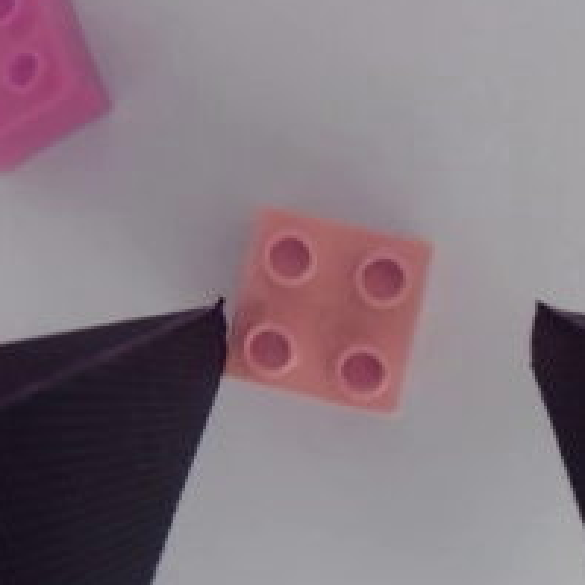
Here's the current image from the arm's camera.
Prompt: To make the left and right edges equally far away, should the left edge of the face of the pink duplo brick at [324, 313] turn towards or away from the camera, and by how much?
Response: turn it towards the camera by 6°

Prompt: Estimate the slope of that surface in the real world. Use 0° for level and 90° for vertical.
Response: 1°

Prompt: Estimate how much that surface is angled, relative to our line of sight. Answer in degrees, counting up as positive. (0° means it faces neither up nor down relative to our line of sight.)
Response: -5

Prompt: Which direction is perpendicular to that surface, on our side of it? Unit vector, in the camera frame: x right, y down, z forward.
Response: x=-0.16, y=0.06, z=-0.99

